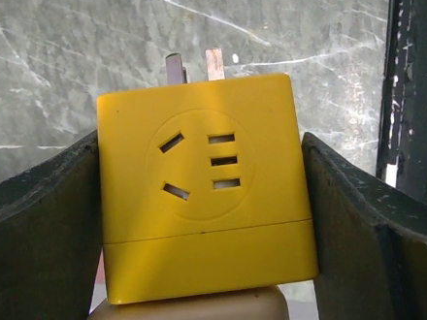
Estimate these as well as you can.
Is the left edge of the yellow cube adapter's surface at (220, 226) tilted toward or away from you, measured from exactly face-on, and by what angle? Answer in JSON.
{"direction": "away", "degrees": 1}
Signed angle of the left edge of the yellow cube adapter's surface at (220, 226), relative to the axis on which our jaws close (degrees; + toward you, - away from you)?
0
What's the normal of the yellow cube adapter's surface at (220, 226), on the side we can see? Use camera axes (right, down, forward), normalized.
x=-0.03, y=-0.09, z=-1.00
